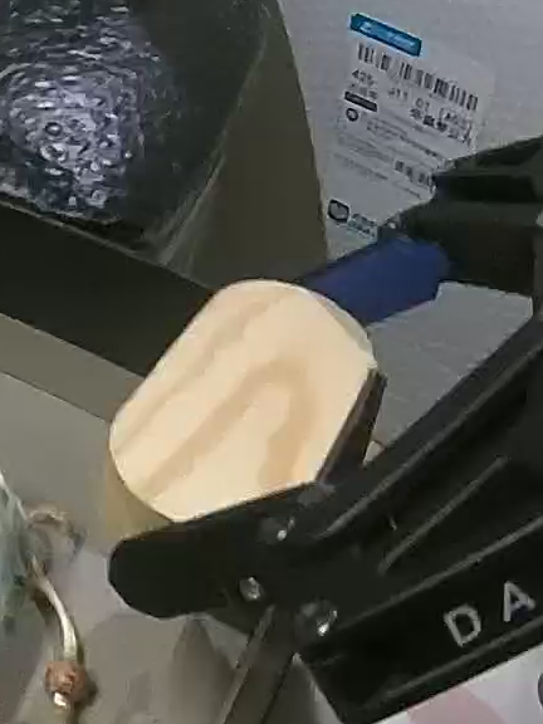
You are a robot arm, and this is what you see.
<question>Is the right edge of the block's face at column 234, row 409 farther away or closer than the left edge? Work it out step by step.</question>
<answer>Normal (right, down, forward): x=0.20, y=-0.75, z=-0.62
Result: Farther away.</answer>
